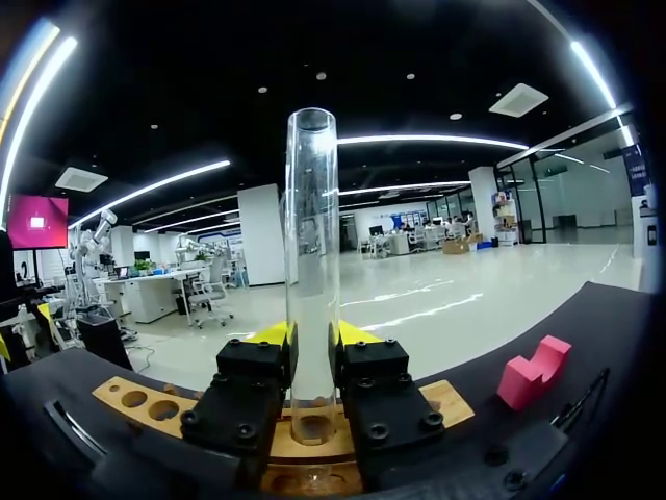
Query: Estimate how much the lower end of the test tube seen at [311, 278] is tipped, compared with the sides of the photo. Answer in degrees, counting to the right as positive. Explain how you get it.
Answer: Ends: lower [314, 444]; upper [312, 108]
Result: 0
